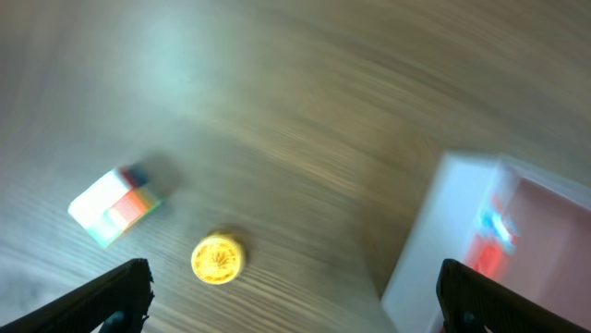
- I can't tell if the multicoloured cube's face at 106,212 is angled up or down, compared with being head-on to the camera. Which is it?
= down
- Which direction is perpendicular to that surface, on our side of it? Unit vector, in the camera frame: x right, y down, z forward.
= [0.09, 0.08, -0.99]
